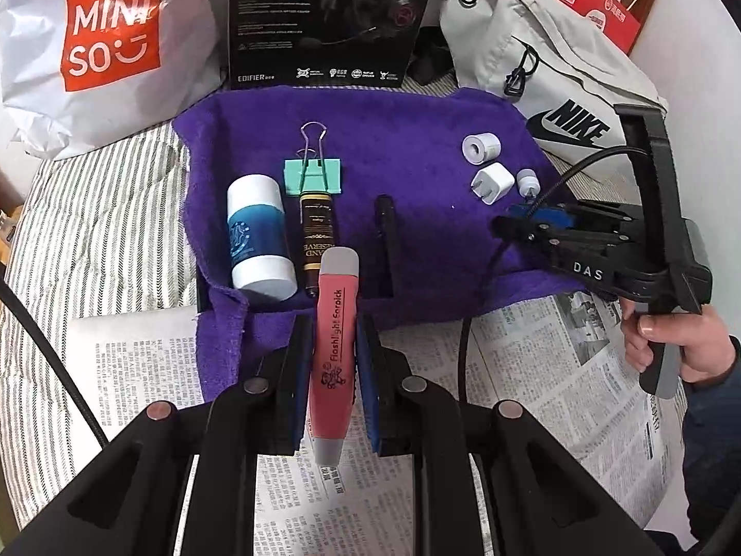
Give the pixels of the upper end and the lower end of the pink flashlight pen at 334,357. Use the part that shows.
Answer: 341,246 and 326,466
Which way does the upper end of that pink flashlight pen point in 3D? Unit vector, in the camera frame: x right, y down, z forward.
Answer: (0.02, -0.94, 0.35)
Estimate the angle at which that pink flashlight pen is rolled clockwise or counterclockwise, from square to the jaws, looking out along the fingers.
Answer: 5 degrees clockwise
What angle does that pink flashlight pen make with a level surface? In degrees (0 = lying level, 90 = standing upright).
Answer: 7 degrees
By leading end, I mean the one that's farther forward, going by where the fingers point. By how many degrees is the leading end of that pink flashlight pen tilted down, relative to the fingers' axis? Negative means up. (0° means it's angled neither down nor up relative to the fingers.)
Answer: -48
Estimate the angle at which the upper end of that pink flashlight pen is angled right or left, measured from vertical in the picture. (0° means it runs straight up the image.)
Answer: 4 degrees right
